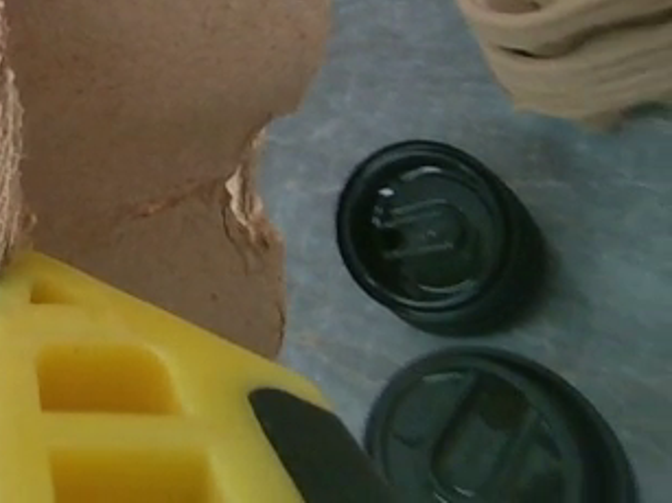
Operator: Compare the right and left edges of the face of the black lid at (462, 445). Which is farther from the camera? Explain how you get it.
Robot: Normal (right, down, forward): [-0.42, -0.35, -0.84]
Result: left
